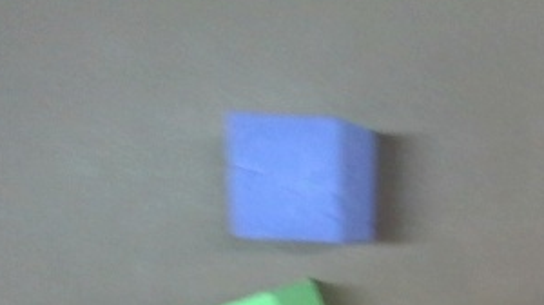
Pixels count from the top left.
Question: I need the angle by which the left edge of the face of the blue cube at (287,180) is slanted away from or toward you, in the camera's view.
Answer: 21 degrees away

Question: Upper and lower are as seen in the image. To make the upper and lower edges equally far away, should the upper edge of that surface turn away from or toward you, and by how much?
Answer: turn it 2 degrees toward me

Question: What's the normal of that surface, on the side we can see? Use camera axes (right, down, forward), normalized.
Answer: [-0.38, -0.06, -0.92]

